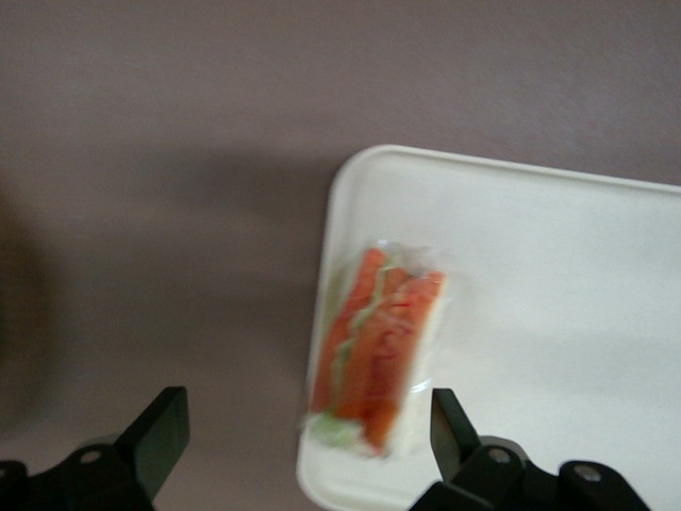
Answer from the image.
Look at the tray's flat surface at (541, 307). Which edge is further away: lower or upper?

Lower

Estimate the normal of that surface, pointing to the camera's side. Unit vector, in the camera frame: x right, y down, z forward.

(-0.13, 0.25, -0.96)

